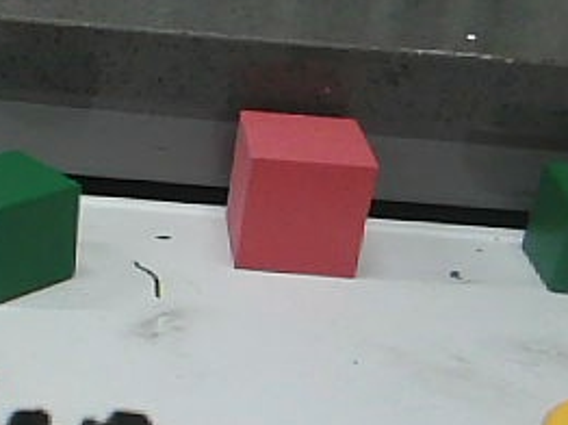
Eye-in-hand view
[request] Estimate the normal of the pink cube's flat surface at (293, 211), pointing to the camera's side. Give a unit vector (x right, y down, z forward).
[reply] (0.09, 0.46, -0.88)
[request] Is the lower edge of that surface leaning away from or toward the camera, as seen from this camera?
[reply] Away.
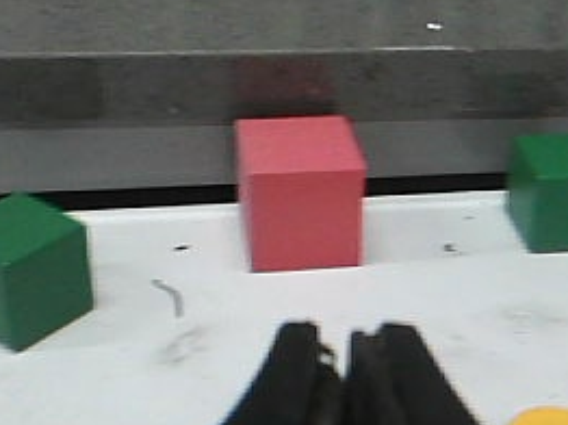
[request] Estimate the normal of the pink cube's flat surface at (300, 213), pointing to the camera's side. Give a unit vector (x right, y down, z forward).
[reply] (0.10, 0.54, -0.83)
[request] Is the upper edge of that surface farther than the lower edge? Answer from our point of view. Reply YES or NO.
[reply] NO
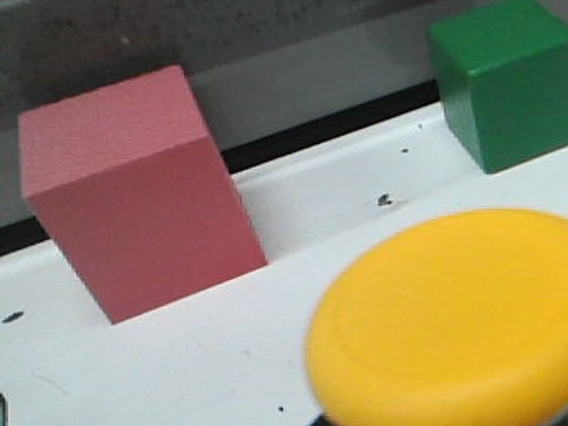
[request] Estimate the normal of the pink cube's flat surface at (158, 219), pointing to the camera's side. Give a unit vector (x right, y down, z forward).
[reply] (0.21, 0.53, -0.82)
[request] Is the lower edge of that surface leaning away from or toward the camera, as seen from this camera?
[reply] Away.
